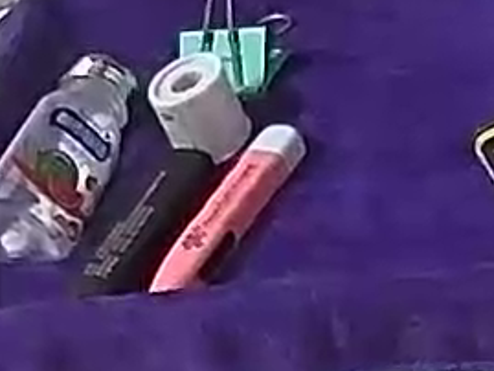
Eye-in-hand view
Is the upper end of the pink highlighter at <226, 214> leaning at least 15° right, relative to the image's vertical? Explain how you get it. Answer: Ends: upper <296, 132>; lower <158, 299>
Result: yes
